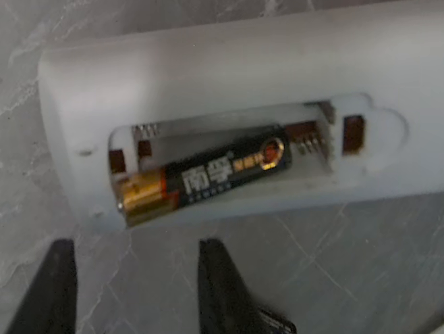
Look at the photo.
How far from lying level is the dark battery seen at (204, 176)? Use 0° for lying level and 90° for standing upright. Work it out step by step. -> Ends: right (291, 144); left (118, 207)
Axis, left to right (right, down, forward): [0.93, -0.32, 0.17]
Up: [0.40, 0.35, -0.85]
Result: 7°
